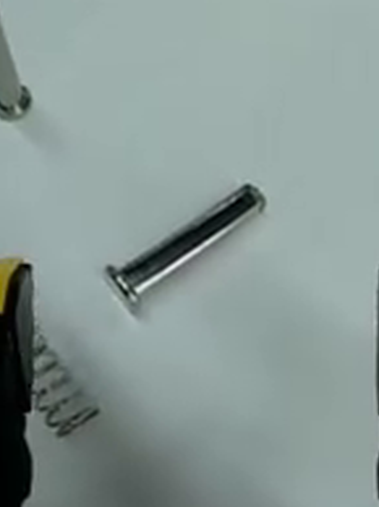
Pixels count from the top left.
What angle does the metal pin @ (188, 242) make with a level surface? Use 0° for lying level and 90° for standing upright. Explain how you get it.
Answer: Ends: right (259, 190); left (116, 291)
Axis, left to right (right, down, forward): x=0.79, y=-0.58, z=0.19
Up: x=0.03, y=-0.35, z=-0.94
Result: 3°
